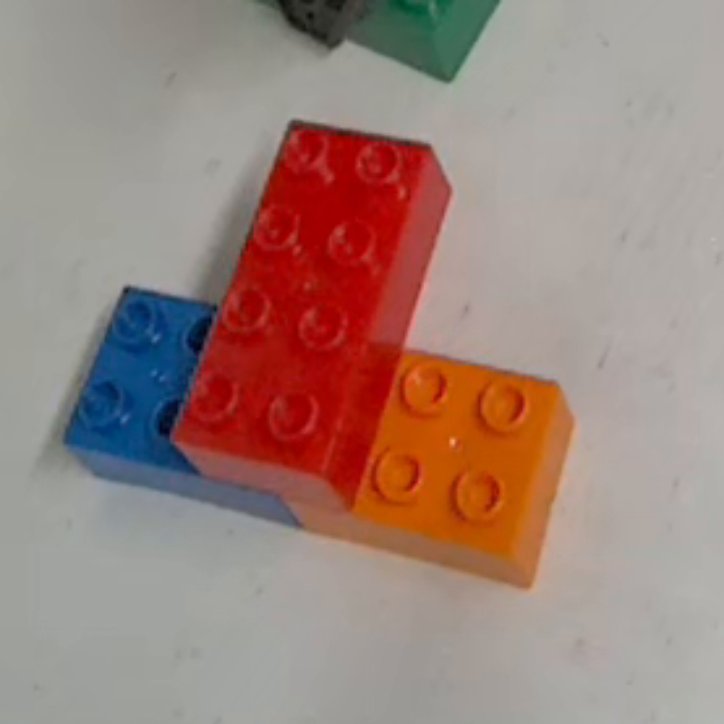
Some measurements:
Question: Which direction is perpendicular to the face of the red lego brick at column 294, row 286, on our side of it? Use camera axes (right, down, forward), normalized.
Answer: x=-0.22, y=-0.34, z=-0.91

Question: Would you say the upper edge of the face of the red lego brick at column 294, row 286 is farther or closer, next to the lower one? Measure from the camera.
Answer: farther

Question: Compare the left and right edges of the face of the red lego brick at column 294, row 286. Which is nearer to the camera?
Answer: right

